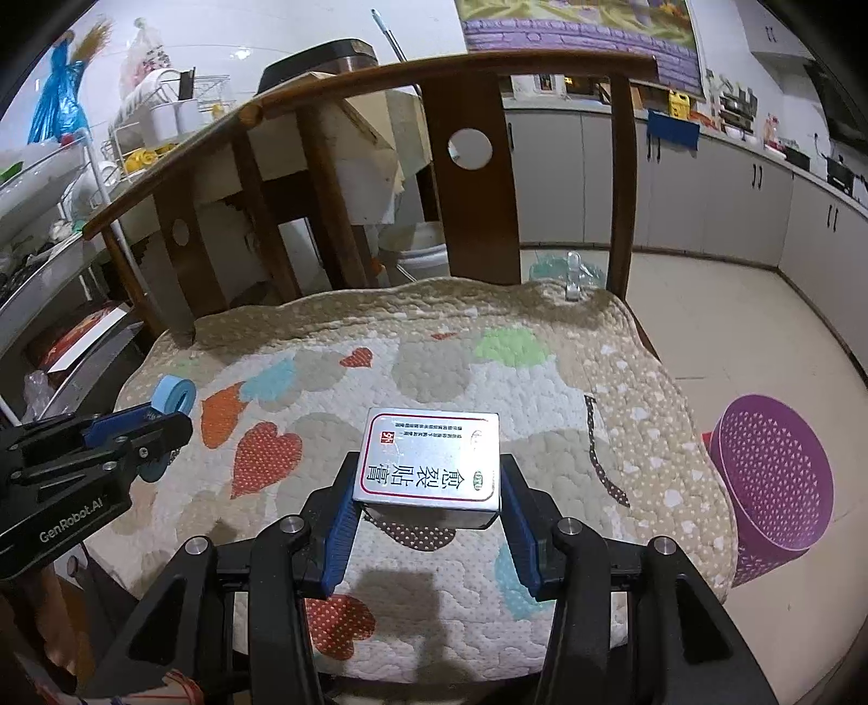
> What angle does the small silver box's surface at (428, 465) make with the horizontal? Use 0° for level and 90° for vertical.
14 degrees
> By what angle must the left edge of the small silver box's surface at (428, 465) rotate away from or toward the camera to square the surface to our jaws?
turn it 3 degrees toward the camera
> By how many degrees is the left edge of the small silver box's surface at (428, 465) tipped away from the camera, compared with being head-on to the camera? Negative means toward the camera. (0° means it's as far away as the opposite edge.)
3
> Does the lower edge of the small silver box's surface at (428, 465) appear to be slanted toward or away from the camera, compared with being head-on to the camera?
toward the camera
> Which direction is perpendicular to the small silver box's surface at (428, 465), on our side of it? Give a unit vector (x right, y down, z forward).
[-0.03, -0.64, -0.77]
